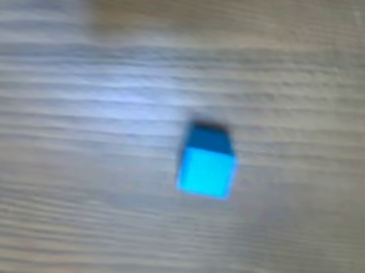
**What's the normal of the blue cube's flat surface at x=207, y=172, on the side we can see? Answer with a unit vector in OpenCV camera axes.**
[-0.02, 0.41, -0.91]

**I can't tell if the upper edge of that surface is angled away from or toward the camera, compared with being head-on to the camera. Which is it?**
Toward

